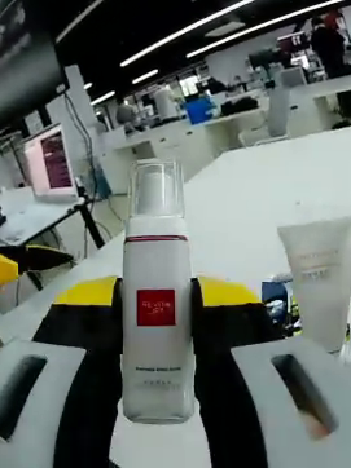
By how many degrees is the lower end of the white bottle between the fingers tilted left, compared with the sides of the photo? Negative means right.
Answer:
-1
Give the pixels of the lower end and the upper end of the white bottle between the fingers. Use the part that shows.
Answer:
<160, 423> and <154, 160>
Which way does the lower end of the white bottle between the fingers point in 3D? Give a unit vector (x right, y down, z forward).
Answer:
x=0.05, y=0.95, z=-0.31
